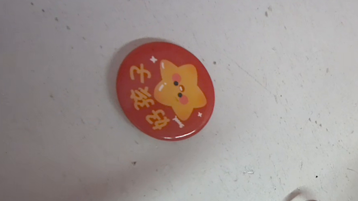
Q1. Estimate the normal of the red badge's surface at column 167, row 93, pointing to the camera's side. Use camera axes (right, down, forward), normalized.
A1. x=0.28, y=-0.17, z=-0.95

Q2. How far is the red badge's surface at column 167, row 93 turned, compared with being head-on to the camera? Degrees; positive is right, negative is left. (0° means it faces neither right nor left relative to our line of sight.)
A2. 15

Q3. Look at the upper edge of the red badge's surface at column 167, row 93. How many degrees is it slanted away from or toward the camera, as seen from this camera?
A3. 11° away

